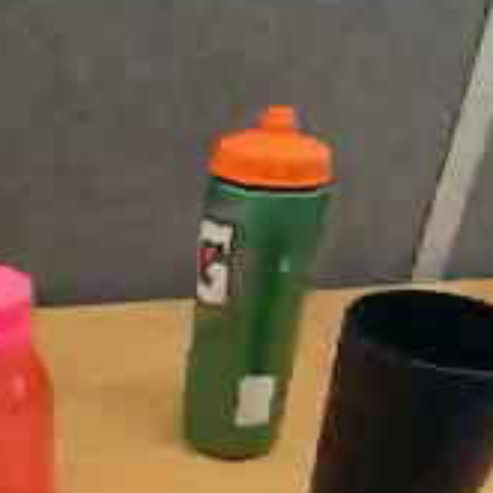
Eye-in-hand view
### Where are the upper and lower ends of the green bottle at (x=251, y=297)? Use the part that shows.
(x=275, y=105) and (x=231, y=461)

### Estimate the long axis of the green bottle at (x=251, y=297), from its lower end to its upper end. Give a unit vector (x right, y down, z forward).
x=0.08, y=-0.96, z=-0.26

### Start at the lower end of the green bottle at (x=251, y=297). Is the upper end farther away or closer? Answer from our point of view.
closer

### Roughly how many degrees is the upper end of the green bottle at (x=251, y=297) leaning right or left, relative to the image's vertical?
right by 7°

